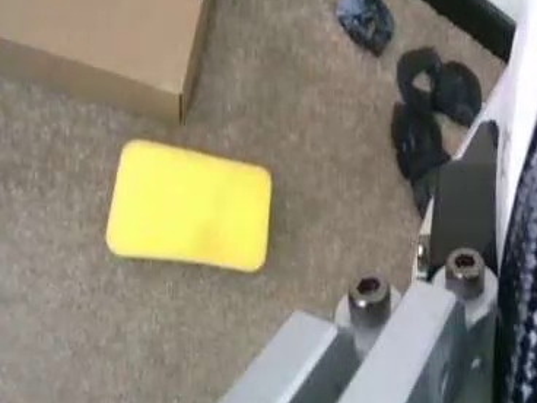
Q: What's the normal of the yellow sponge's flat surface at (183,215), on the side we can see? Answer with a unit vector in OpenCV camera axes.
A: [0.36, -0.11, -0.93]
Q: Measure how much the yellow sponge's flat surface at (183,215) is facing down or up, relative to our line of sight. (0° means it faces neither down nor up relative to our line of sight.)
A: Up by 5 deg
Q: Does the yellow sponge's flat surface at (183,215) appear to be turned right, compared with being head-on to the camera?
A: Yes
